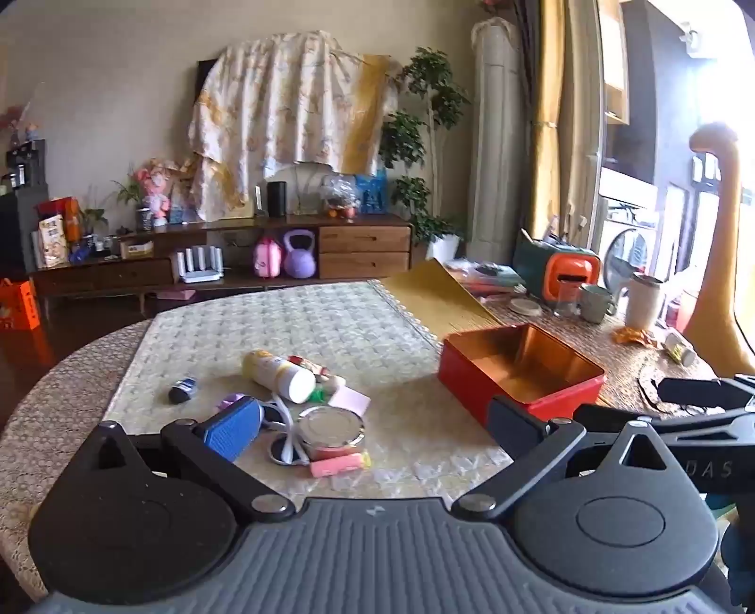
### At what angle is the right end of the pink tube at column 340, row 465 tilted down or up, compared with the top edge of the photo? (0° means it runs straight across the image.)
12 degrees up

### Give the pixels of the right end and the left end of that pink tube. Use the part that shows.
column 369, row 458 and column 310, row 471

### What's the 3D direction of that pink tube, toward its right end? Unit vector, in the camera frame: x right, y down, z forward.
x=0.94, y=-0.13, z=0.32

